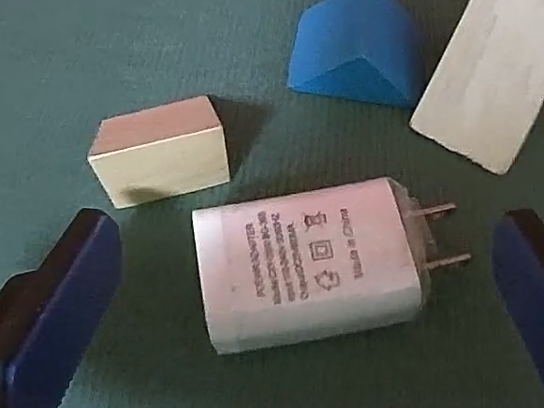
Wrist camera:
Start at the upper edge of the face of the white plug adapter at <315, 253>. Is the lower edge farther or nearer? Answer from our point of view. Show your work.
Normal (right, down, forward): x=-0.04, y=-0.42, z=-0.91
Result: Nearer
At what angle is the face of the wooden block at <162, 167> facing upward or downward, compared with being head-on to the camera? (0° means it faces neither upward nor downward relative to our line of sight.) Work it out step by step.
Normal (right, down, forward): x=0.26, y=0.78, z=-0.56
Result: 49° down
